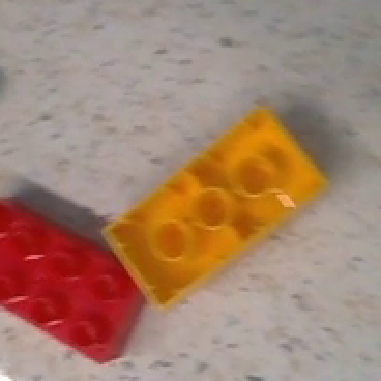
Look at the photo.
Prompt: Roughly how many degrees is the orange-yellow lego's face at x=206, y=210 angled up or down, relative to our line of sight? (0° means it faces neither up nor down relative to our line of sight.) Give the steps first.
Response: Normal (right, down, forward): (-0.25, -0.09, -0.96)
Result: 4 degrees up.

